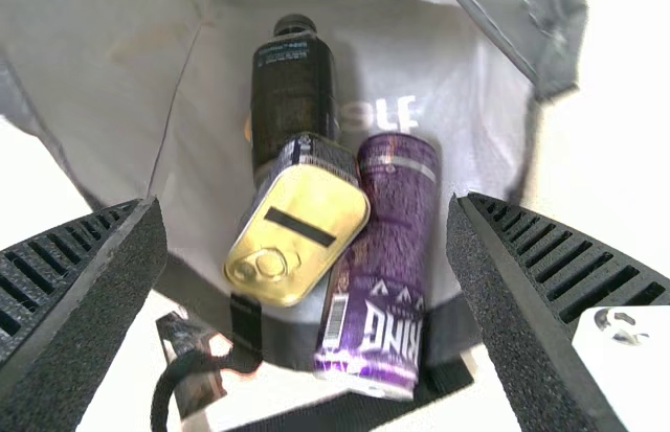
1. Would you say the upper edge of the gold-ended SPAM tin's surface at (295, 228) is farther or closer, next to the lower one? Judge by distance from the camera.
Closer.
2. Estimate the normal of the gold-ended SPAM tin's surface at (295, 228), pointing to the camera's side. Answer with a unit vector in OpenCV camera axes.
(0.03, 0.57, -0.82)
